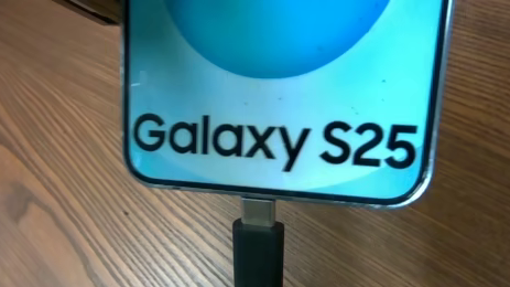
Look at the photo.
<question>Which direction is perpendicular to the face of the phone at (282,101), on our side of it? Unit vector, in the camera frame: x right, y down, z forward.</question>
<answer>x=-0.21, y=0.03, z=-0.98</answer>
